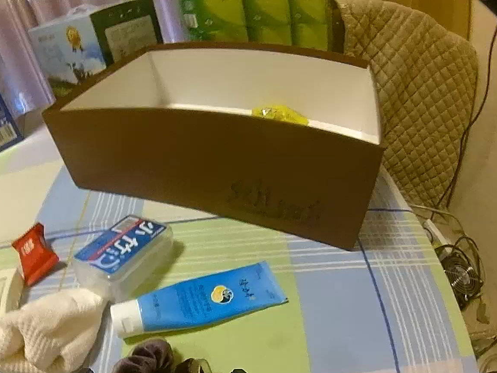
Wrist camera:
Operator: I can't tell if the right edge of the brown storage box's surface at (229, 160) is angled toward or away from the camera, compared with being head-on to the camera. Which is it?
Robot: Toward.
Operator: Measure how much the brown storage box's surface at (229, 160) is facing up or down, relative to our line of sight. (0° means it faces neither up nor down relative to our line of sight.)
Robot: Down by 36 deg.
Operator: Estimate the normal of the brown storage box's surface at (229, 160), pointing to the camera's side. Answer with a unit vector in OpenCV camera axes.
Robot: [-0.31, 0.61, -0.73]
